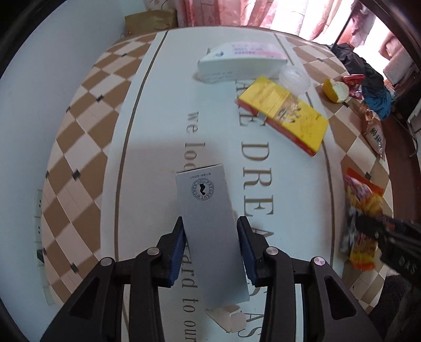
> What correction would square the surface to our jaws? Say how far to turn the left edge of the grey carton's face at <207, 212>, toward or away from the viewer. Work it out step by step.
Normal (right, down, forward): x=-0.08, y=-0.18, z=-0.98
Line between the fingertips: x=1.00, y=0.01, z=0.01
Result: Turn it toward the viewer by 5°.
